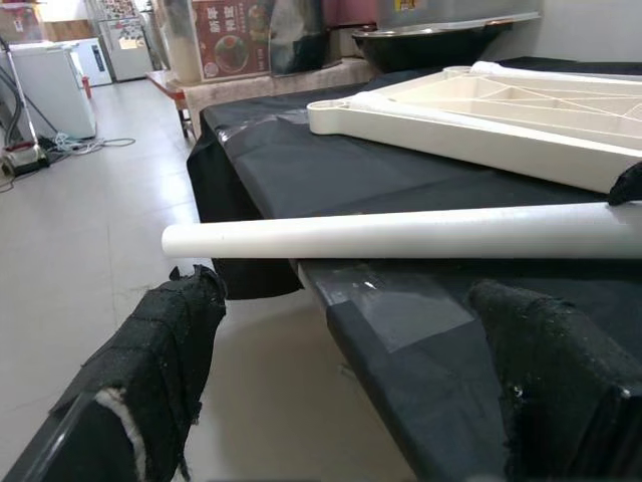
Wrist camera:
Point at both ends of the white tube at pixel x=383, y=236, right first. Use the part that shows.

x=641, y=228 and x=162, y=243

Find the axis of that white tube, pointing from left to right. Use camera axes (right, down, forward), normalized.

[0.97, -0.03, -0.24]

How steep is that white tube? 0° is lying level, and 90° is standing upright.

3°

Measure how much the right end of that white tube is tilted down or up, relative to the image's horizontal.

Up by 2°

